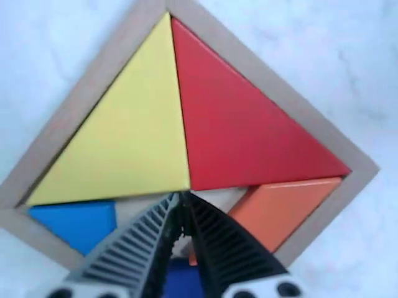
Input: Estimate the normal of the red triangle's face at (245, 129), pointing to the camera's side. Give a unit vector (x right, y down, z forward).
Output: x=0.01, y=0.16, z=-0.99
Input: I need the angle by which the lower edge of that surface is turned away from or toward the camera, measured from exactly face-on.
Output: Away by 6 degrees
